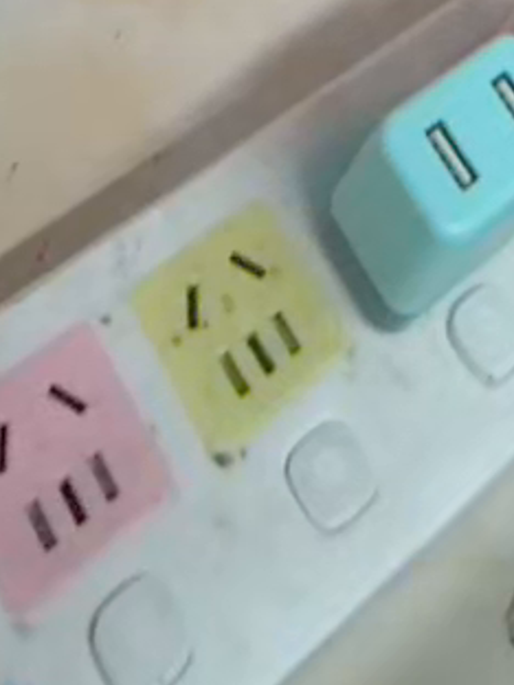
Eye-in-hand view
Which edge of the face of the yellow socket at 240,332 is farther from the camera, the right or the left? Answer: right
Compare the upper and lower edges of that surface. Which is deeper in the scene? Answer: upper
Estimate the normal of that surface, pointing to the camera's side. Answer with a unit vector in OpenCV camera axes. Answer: x=0.17, y=-0.37, z=-0.91
